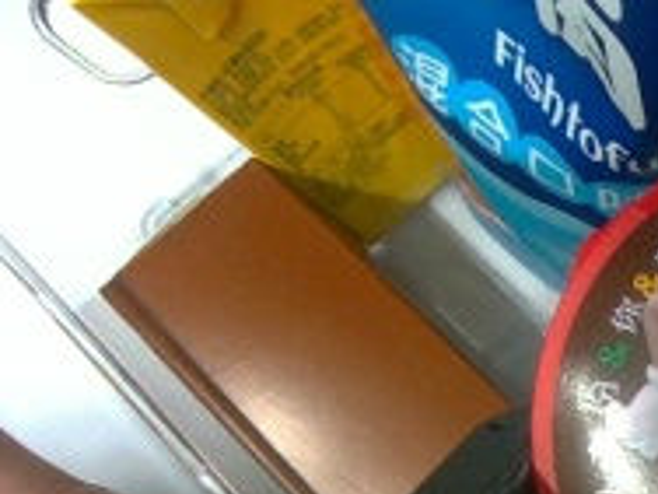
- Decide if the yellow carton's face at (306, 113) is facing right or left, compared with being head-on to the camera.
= Right
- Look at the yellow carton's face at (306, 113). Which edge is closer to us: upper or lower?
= Upper
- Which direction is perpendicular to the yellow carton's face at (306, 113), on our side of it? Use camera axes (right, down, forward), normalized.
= x=0.53, y=0.60, z=-0.61
